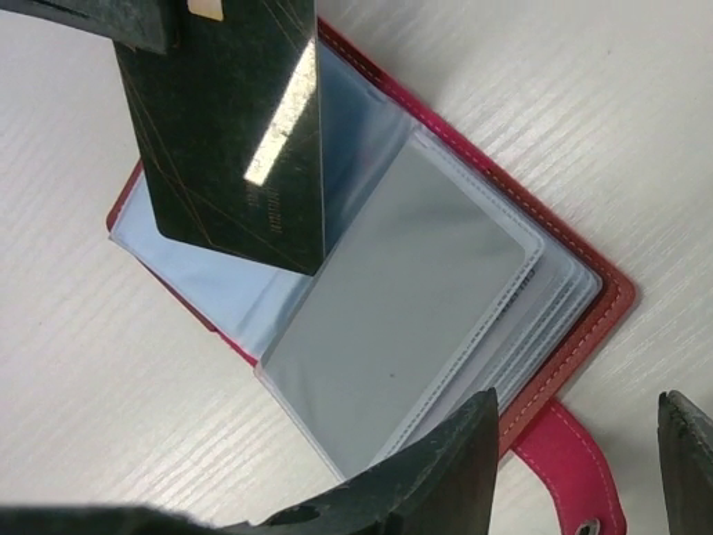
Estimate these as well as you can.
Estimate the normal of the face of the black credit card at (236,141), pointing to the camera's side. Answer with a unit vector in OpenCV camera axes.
[-0.36, 0.44, -0.82]
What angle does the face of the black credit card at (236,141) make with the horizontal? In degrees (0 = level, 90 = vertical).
27°
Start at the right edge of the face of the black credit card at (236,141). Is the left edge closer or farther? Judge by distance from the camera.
Farther
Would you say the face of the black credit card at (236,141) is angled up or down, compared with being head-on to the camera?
Down
